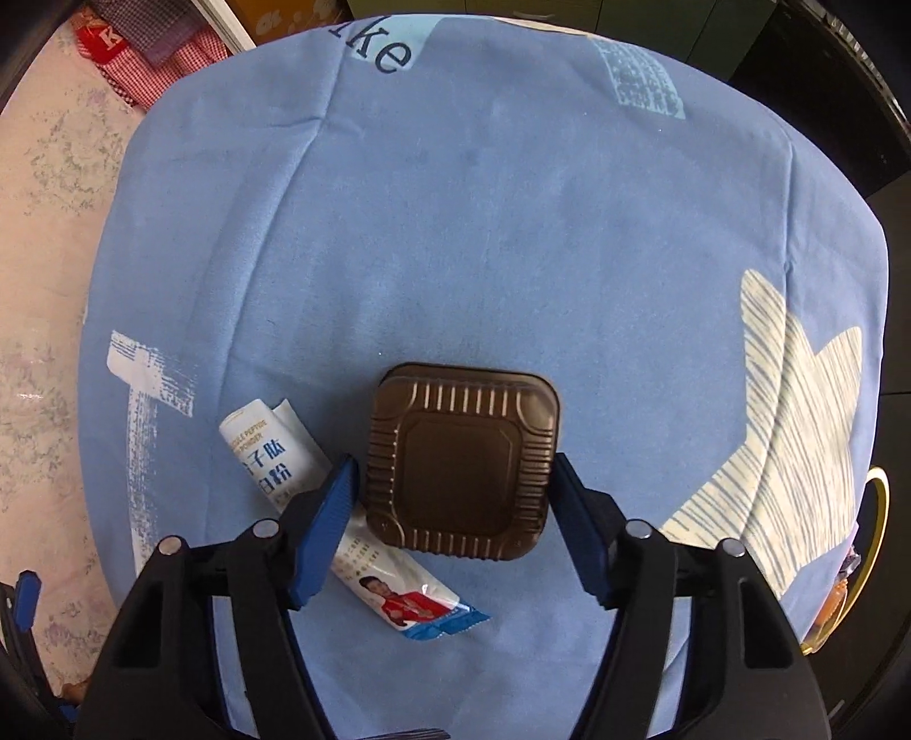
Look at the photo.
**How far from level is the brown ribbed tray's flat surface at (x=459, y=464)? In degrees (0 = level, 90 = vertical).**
1°.

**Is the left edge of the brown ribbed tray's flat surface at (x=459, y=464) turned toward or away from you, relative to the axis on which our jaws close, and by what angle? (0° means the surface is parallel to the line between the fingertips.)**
5° away.

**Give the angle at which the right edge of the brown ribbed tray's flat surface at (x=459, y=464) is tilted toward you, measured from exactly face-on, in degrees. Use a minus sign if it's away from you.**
3

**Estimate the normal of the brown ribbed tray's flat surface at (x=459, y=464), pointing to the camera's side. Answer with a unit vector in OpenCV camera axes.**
x=-0.07, y=-0.03, z=-1.00

